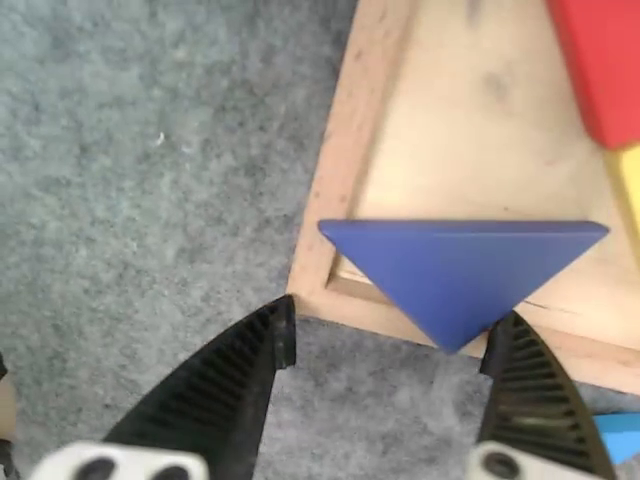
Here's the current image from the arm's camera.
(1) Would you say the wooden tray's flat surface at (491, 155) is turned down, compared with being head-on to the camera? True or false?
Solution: true
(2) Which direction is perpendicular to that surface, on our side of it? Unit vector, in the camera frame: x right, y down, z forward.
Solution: [-0.07, 0.47, -0.88]
